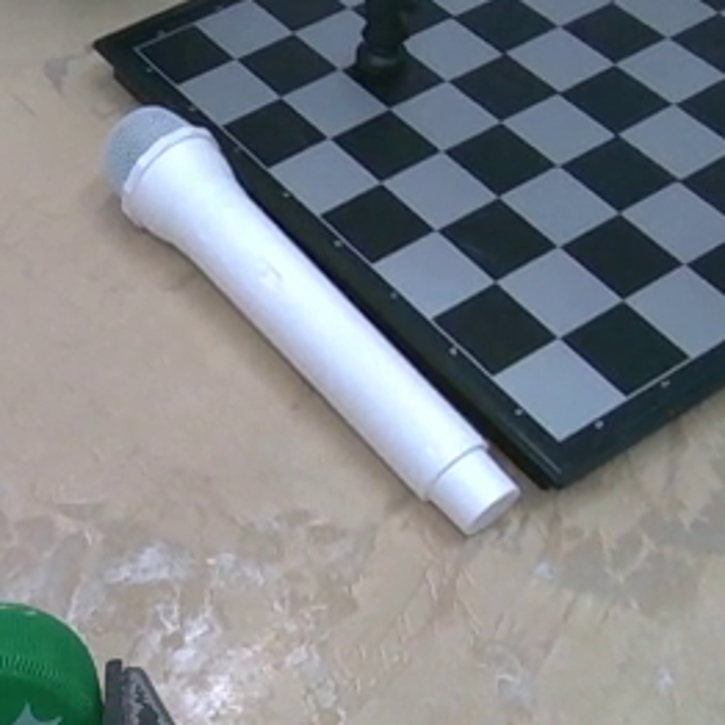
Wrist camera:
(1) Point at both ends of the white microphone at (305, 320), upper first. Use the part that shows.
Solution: (115, 127) and (497, 517)
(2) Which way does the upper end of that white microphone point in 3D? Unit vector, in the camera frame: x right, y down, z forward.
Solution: (-0.65, -0.68, 0.33)
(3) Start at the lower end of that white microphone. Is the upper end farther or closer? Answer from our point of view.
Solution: farther
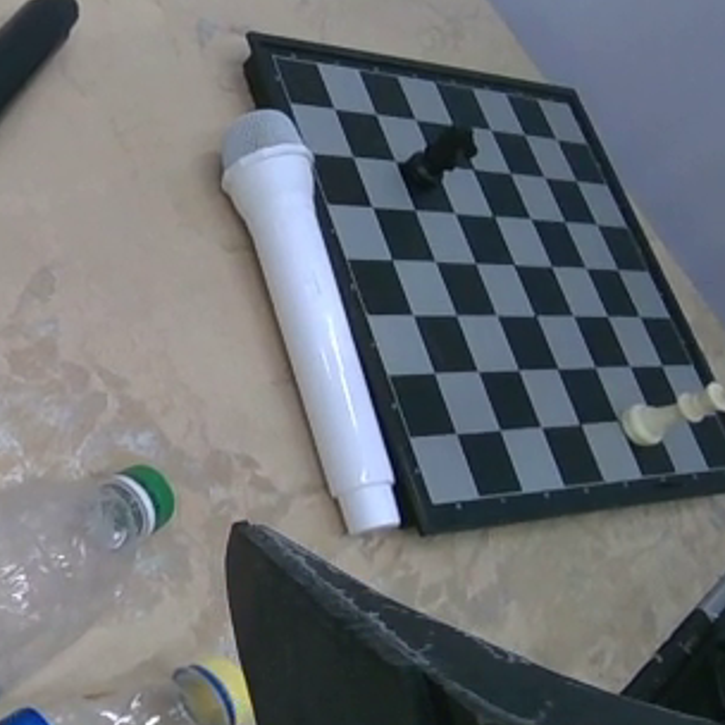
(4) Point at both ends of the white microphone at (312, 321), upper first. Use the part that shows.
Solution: (250, 113) and (373, 532)
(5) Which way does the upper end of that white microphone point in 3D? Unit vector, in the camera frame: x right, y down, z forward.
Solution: (-0.27, -0.94, 0.20)
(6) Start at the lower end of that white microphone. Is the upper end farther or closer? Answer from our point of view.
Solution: farther
